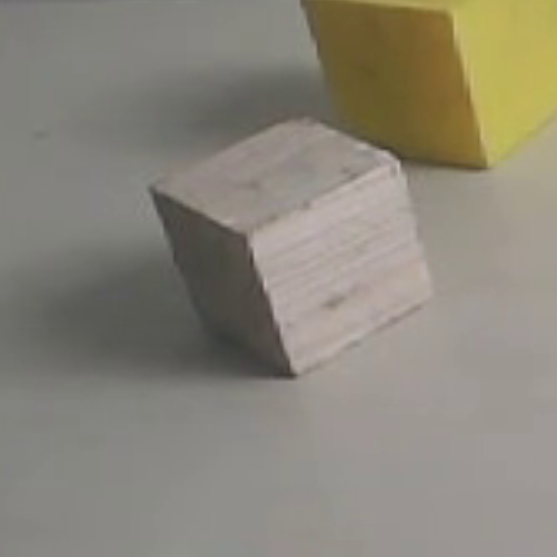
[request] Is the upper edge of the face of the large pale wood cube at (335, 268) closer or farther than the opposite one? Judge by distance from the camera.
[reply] Closer
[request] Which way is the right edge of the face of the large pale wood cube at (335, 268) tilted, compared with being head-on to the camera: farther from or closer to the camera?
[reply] Farther
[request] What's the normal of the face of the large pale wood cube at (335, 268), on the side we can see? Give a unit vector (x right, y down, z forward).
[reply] x=0.54, y=0.31, z=-0.79
